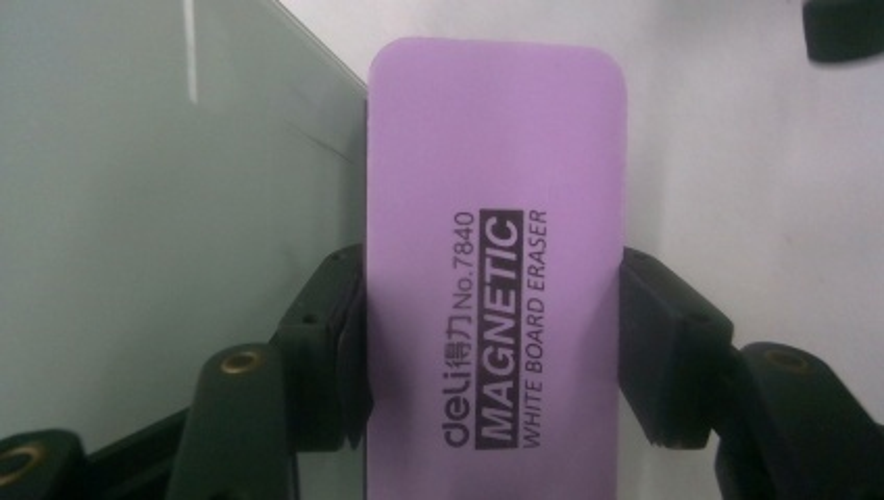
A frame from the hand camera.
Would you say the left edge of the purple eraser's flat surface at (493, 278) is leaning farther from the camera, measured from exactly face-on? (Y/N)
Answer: N
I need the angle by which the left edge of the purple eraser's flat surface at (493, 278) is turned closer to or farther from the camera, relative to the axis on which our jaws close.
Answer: 5° closer to the camera
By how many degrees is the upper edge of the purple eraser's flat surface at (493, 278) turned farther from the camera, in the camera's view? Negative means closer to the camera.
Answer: -6
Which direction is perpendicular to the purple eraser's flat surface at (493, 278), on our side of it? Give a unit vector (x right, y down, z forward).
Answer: [0.08, 0.04, -1.00]
